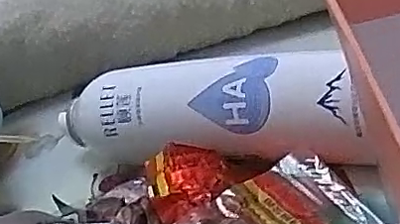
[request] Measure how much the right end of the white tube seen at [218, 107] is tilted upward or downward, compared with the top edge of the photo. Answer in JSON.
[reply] {"direction": "up", "degrees": 4}
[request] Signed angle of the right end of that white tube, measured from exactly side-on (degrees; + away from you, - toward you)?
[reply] -30
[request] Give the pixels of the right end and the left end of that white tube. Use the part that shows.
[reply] [371, 103] and [65, 122]
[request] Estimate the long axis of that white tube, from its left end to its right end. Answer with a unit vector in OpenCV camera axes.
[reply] [0.86, -0.09, -0.50]
